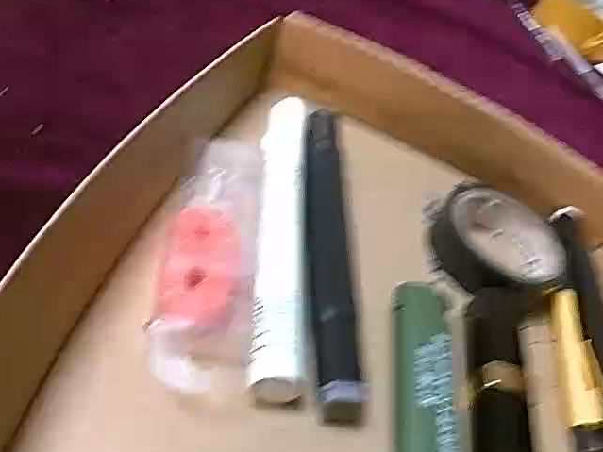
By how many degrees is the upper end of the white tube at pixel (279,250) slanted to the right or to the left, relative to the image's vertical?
3 degrees to the right.
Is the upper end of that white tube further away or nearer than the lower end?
Further away.
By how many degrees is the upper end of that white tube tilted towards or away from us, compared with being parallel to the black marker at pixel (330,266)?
1 degree away from us.
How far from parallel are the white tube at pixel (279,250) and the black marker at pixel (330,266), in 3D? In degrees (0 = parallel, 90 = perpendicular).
2 degrees.
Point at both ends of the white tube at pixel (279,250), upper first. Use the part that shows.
(290,97) and (276,404)
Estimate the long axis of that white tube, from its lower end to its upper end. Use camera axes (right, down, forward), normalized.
x=0.00, y=-0.68, z=0.73
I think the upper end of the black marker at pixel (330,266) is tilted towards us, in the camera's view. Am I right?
No.
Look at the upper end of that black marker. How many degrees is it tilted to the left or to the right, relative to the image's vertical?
5 degrees to the left.
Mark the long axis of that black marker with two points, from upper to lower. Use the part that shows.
(319,109) and (345,423)
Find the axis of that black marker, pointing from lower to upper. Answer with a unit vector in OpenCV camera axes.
x=-0.03, y=-0.69, z=0.72
